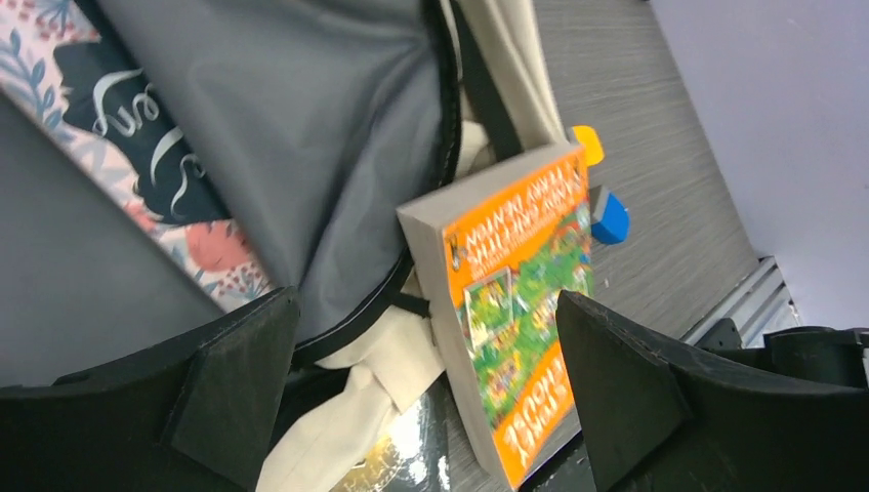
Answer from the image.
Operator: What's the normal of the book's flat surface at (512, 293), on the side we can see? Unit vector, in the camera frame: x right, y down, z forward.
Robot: (0.66, 0.16, -0.73)
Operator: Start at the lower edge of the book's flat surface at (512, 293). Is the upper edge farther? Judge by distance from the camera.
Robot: no
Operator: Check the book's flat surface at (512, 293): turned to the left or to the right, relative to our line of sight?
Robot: right
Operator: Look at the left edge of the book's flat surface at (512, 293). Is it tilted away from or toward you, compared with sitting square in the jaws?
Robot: toward
